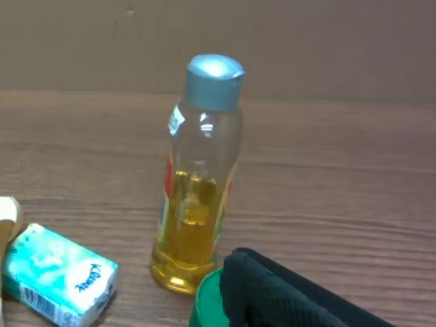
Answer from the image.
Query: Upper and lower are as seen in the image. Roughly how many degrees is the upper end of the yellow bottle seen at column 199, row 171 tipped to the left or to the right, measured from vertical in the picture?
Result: to the right by 10 degrees
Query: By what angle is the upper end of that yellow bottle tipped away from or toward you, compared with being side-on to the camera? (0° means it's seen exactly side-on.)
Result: toward me by 29 degrees
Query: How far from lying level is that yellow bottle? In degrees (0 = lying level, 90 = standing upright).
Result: 85 degrees
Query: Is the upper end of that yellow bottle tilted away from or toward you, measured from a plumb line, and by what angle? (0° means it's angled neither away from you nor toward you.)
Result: away from me by 5 degrees
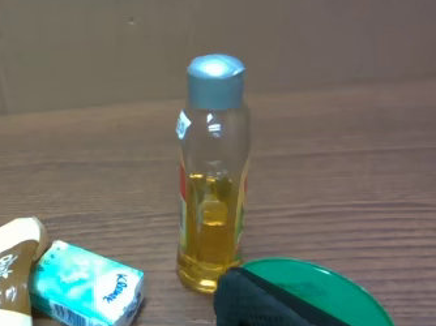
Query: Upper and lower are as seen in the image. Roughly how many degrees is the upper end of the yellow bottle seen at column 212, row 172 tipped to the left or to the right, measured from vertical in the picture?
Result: to the right by 2 degrees
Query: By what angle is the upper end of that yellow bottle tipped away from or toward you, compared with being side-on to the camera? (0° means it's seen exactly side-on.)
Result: toward me by 29 degrees
